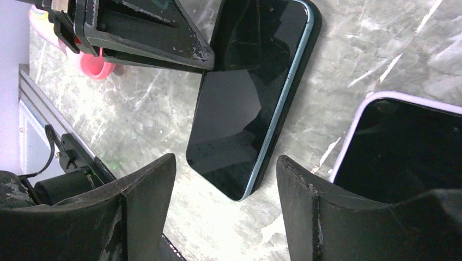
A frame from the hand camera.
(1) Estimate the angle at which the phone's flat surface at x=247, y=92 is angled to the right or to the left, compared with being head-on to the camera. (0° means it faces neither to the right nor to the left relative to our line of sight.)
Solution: 33° to the left
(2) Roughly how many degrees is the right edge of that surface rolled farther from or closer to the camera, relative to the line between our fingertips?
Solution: 35° closer to the camera
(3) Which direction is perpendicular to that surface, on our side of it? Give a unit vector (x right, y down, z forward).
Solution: [-0.60, 0.14, -0.79]
